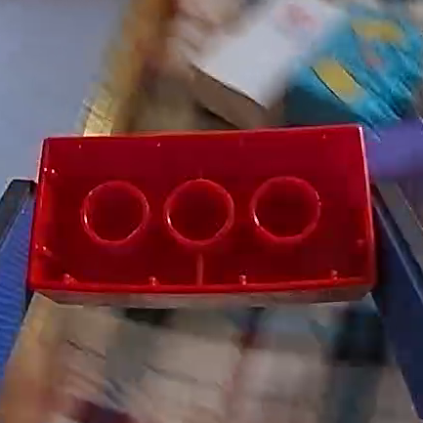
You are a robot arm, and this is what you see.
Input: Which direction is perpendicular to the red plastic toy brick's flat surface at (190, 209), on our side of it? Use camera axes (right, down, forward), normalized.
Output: (-0.09, -0.19, -0.98)
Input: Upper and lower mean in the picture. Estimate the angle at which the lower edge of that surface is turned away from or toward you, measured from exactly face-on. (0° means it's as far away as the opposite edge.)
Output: toward me by 11 degrees
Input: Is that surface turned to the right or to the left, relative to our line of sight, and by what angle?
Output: to the left by 7 degrees
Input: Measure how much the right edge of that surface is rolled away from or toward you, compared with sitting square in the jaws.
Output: toward me by 6 degrees
